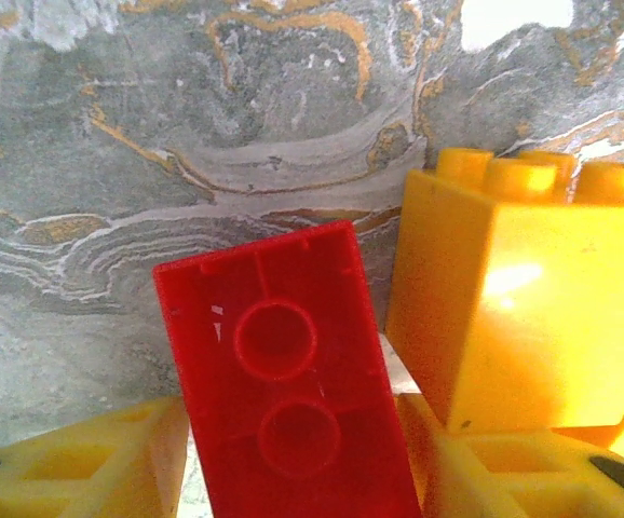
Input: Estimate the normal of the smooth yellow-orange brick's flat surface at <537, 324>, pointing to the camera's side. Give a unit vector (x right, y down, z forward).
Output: (0.13, 0.33, -0.93)
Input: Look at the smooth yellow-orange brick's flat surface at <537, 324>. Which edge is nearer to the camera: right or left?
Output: The left edge.
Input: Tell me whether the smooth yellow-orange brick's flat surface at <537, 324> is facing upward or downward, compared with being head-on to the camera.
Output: Downward.
